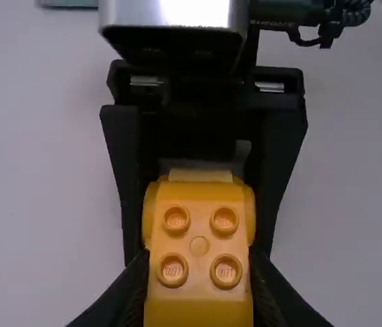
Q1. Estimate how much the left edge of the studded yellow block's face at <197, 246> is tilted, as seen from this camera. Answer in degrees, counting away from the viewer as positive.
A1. 0

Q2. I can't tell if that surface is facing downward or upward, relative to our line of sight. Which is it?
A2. up

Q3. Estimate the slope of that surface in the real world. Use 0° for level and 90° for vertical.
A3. 7°

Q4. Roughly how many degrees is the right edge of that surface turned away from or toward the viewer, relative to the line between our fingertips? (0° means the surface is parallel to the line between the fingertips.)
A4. 0°

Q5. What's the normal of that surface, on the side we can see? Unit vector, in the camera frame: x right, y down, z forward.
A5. (-0.02, -0.54, -0.84)

